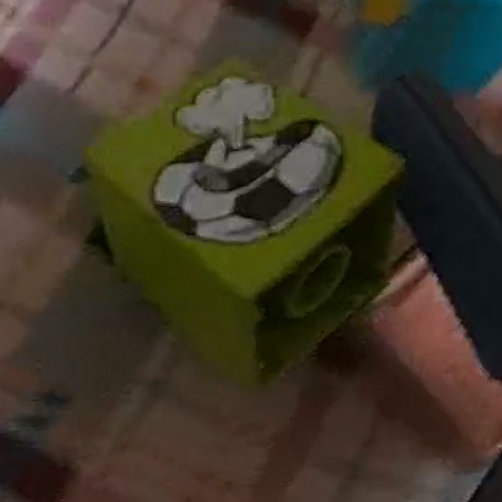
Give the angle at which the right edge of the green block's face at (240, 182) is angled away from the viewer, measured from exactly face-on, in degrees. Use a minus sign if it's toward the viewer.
-3

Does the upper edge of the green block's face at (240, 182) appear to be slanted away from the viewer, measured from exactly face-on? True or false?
True

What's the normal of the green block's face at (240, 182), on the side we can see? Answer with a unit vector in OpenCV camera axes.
x=-0.03, y=-0.49, z=-0.87

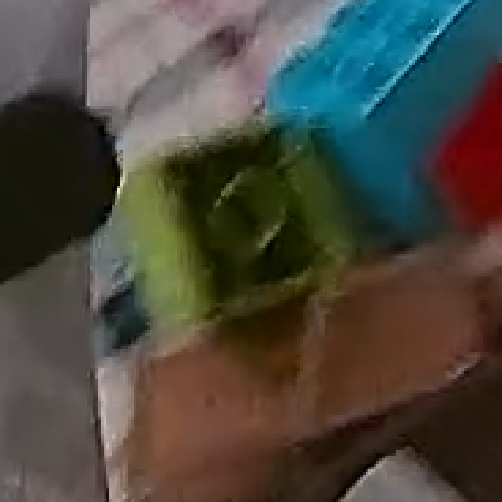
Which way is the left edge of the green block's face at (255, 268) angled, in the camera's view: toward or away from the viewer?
Toward

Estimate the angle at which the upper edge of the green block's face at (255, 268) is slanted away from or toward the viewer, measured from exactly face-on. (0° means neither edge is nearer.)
Away by 5 degrees

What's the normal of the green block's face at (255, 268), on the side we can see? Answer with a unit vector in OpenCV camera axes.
x=0.27, y=-0.09, z=-0.96

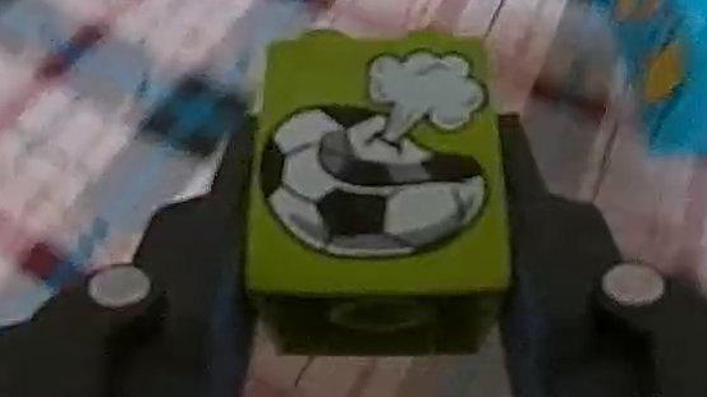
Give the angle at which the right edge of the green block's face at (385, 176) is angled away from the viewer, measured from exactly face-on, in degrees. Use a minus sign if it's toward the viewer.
0

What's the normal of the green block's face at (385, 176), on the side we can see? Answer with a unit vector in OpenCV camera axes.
x=-0.03, y=-0.46, z=-0.89

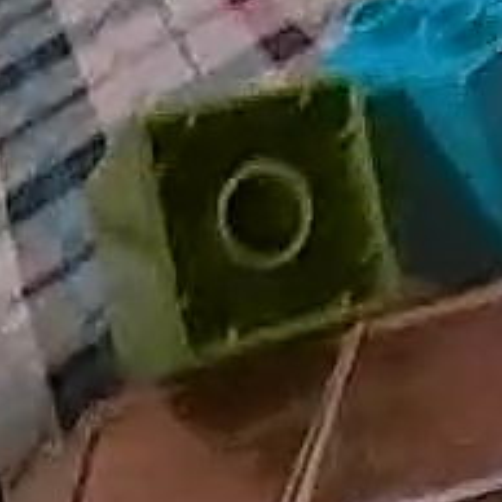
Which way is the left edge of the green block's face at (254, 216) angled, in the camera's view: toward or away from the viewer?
Toward

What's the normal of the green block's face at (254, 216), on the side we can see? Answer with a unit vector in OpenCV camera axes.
x=0.31, y=-0.11, z=-0.94

